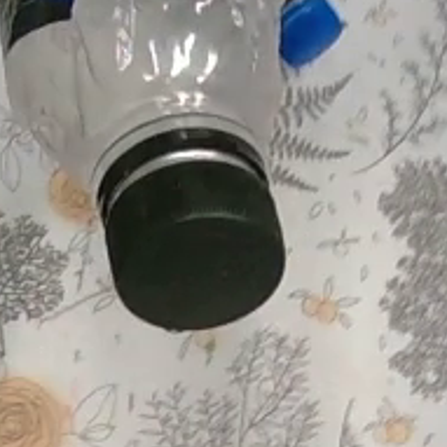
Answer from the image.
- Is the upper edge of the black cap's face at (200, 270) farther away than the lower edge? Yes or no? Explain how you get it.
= Normal (right, down, forward): [0.23, 0.66, -0.71]
Result: No
